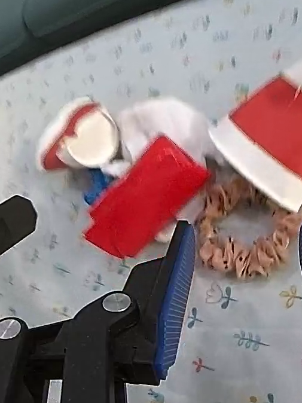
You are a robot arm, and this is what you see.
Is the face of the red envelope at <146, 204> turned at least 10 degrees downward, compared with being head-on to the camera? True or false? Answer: true
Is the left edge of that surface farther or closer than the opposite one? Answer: closer
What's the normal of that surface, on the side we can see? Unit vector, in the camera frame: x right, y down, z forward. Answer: [0.31, 0.37, -0.88]
